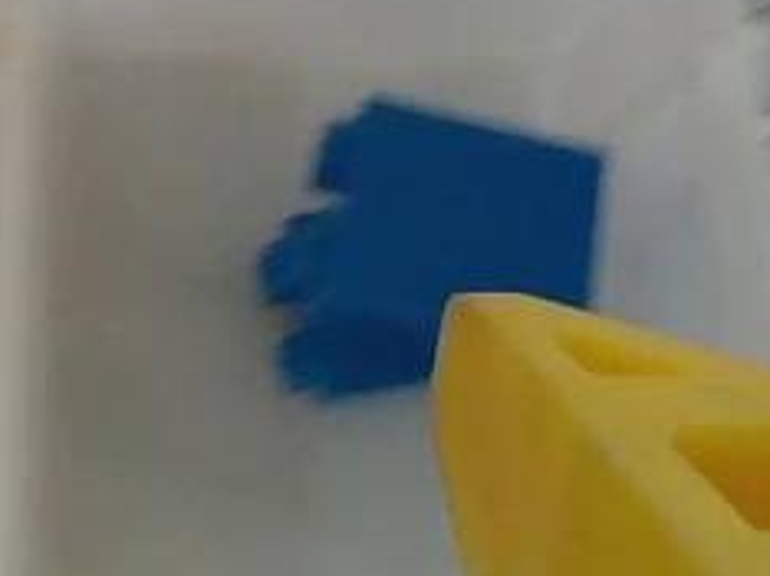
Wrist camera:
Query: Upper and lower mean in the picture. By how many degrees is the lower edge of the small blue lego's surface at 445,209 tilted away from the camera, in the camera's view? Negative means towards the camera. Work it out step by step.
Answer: Normal (right, down, forward): [0.12, -0.08, -0.99]
Result: -8
